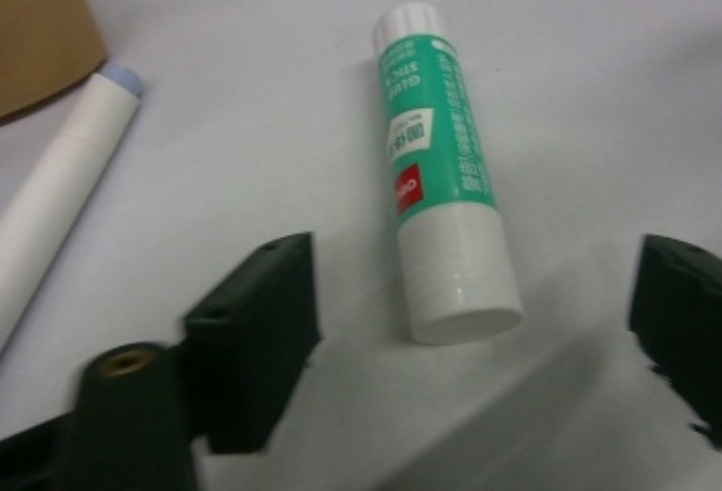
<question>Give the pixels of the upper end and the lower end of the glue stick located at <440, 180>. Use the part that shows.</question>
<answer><407, 4> and <470, 340></answer>
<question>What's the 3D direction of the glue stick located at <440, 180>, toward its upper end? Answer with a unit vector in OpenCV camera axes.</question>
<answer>x=-0.08, y=-0.90, z=0.44</answer>
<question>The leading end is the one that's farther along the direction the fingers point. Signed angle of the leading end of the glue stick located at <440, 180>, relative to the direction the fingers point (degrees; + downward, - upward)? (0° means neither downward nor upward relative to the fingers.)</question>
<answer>-47</answer>
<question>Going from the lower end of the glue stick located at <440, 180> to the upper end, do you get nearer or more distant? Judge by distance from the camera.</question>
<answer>More distant</answer>
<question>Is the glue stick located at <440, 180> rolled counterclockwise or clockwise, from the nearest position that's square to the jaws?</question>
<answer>Counterclockwise</answer>
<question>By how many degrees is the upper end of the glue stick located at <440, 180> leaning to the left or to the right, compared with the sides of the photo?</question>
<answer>To the left by 11 degrees</answer>
